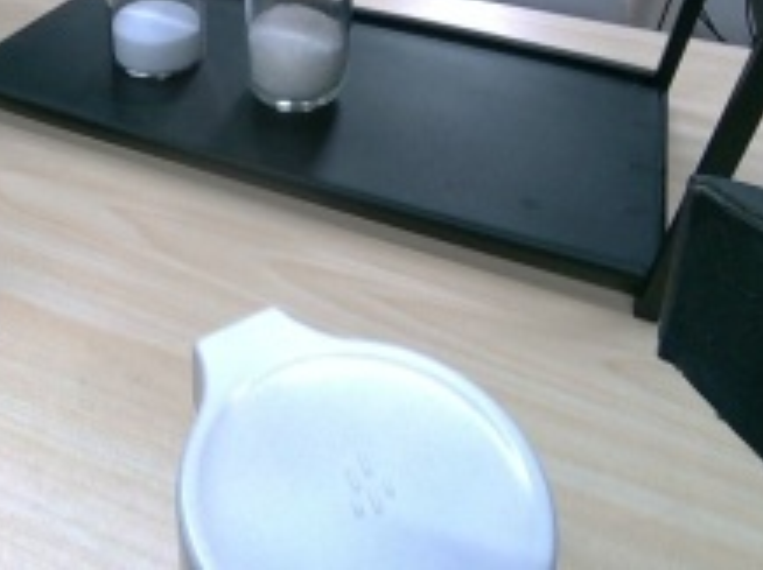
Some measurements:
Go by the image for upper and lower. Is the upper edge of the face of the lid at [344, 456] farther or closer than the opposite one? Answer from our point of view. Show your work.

Normal (right, down, forward): [0.13, -0.70, -0.70]
Result: Farther.

